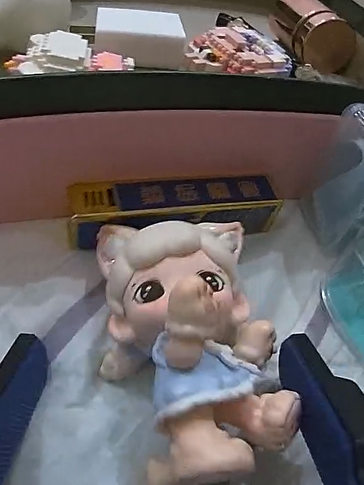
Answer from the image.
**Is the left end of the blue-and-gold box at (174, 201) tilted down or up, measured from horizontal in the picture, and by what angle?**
2 deg down

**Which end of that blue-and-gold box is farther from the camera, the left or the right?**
right

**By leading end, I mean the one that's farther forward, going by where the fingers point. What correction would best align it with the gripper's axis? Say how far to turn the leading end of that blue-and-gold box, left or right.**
turn it 74 deg left

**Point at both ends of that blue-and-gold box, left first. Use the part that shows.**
(67, 205) and (281, 199)

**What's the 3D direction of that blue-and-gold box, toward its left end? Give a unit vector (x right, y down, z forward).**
[-0.94, 0.06, -0.33]

